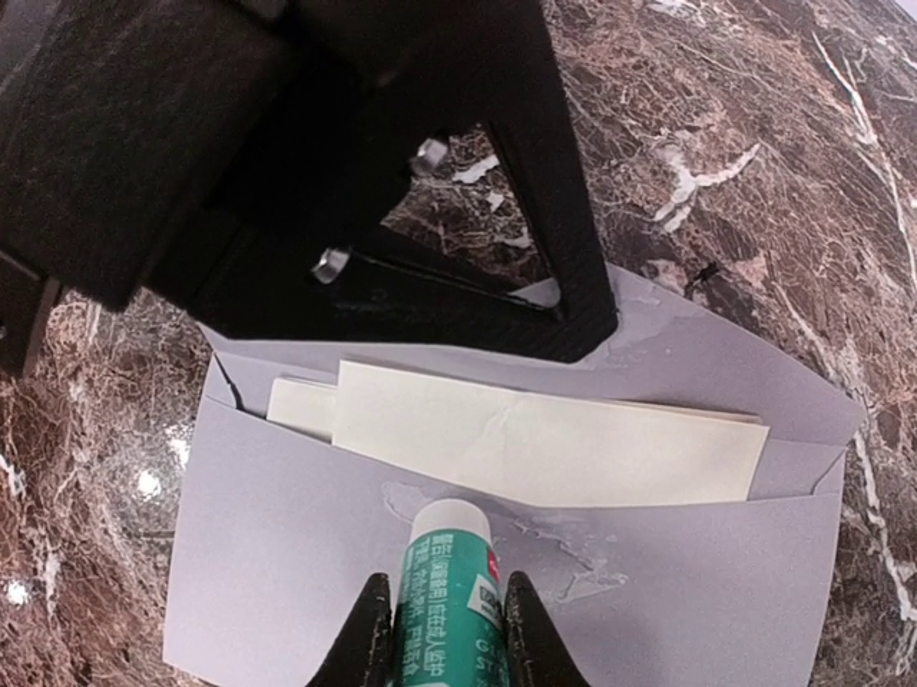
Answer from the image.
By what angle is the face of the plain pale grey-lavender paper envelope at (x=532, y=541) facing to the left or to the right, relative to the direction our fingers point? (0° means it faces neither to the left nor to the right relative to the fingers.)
to the left by 1 degree
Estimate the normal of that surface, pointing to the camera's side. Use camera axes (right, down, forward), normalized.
x=0.00, y=-0.25, z=-0.97
